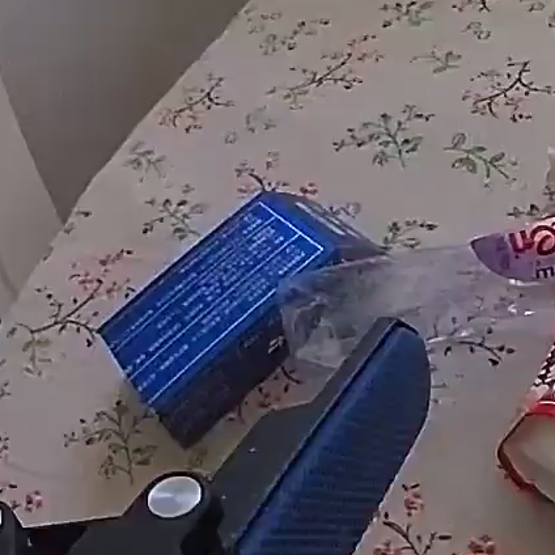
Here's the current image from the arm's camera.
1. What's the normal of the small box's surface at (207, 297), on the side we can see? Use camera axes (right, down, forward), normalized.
[-0.24, -0.66, -0.71]
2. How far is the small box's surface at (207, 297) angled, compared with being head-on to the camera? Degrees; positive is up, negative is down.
42
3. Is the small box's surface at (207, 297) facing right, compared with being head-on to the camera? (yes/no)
no
